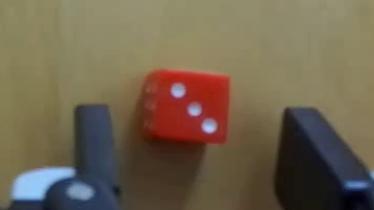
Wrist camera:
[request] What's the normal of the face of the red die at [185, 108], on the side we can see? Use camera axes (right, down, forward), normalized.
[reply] x=0.19, y=-0.10, z=-0.98
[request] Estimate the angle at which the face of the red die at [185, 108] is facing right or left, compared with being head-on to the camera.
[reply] Right by 11 degrees
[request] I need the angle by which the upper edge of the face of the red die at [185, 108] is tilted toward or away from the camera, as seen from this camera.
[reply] Away by 6 degrees
